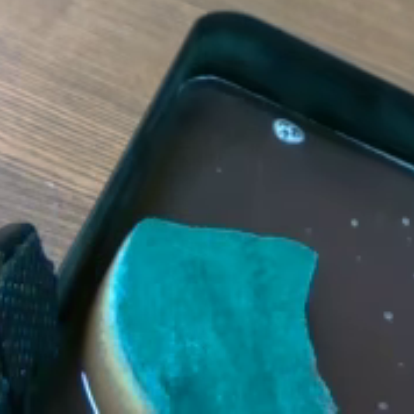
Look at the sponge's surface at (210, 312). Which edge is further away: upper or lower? the upper edge
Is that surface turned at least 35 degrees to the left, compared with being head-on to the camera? no
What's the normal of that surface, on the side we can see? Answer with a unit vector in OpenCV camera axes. (0.33, -0.55, -0.77)
